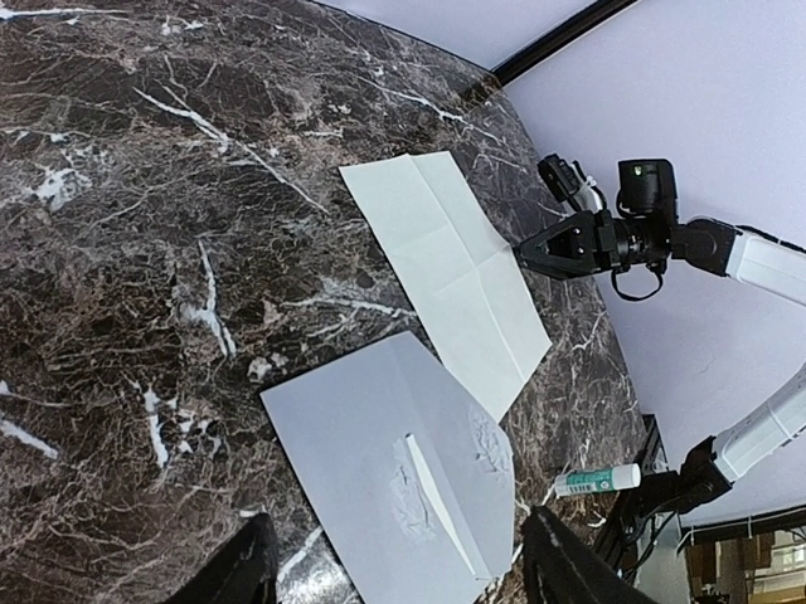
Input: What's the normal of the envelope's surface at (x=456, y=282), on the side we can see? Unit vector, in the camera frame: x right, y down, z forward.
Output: (0.67, -0.33, -0.67)
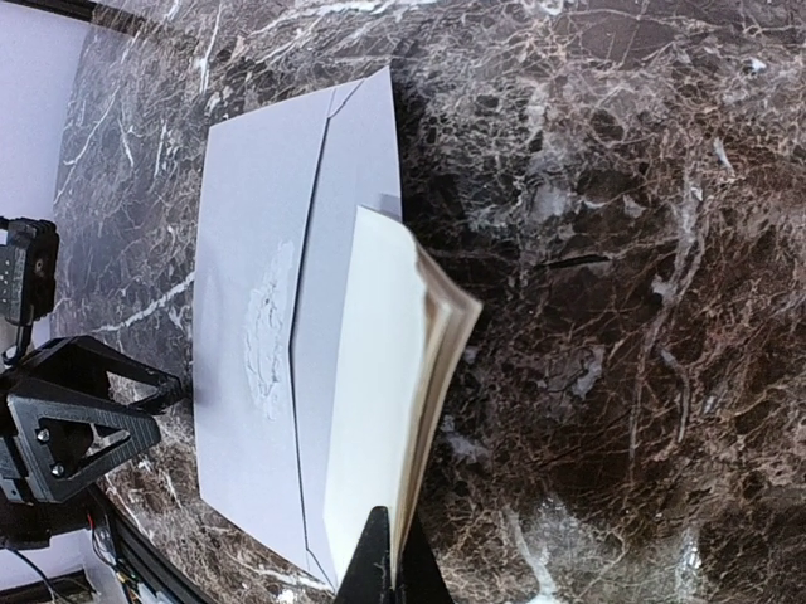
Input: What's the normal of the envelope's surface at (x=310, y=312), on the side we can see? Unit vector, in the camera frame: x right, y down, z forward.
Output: (-0.53, 0.01, -0.85)
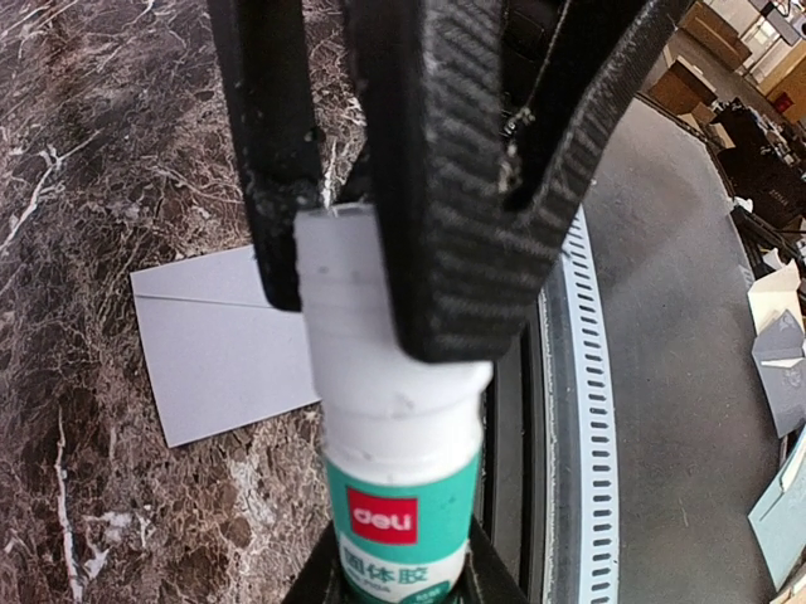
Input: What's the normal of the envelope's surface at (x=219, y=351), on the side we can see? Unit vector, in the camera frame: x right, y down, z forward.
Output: (0.32, -0.45, -0.83)
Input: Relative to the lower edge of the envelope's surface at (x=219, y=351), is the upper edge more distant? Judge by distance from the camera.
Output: Yes.
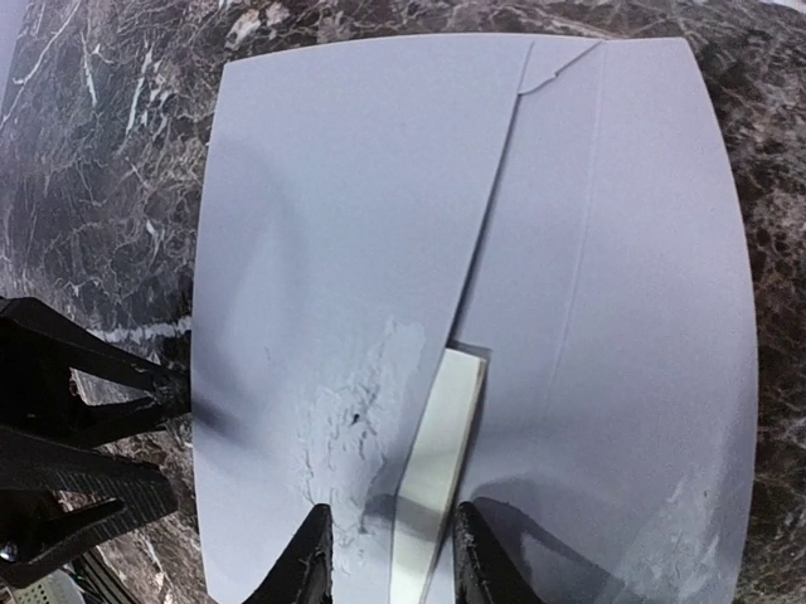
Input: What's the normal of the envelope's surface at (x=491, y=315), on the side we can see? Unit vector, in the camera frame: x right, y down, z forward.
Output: (-0.45, 0.07, -0.89)
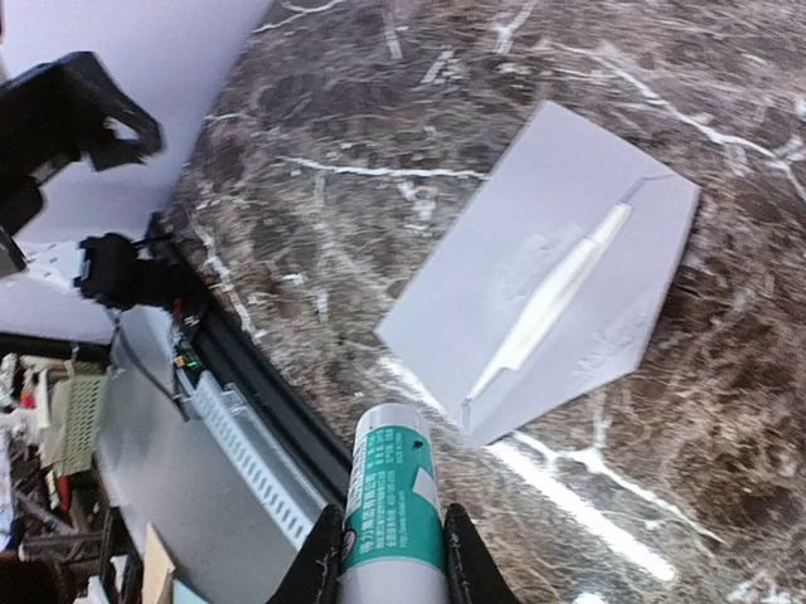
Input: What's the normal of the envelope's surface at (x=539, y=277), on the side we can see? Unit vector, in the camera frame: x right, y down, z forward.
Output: (-0.57, -0.15, -0.81)
